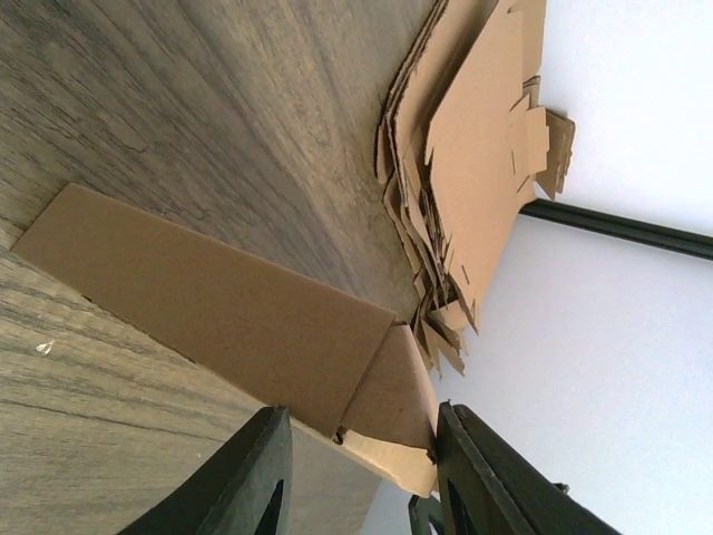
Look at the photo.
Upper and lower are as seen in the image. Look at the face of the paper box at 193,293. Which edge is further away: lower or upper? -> upper
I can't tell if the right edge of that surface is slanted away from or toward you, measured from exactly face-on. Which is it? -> toward
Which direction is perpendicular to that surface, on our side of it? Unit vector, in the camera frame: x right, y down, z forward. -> [-0.23, -0.48, -0.85]
